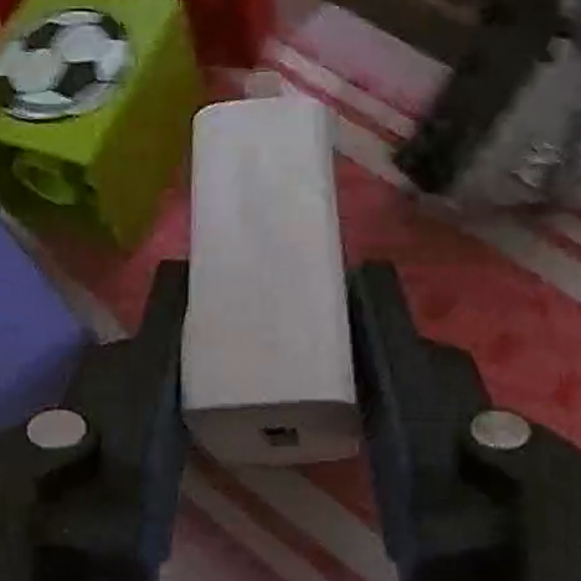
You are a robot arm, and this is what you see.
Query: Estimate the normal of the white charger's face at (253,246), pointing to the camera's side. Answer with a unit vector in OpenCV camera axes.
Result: x=-0.09, y=-0.31, z=-0.95
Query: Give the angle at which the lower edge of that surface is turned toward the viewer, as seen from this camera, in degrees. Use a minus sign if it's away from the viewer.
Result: 21
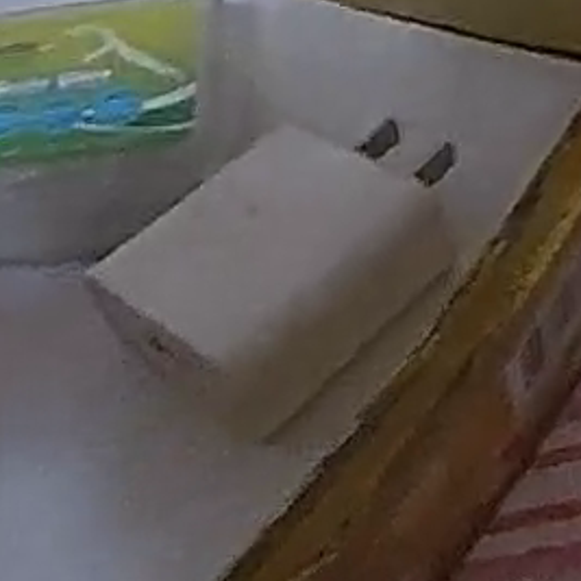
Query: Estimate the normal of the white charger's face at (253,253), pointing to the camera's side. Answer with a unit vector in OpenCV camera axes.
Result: x=-0.22, y=-0.61, z=-0.76
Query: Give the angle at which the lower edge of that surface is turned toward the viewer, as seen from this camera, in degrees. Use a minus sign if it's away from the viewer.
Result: 40
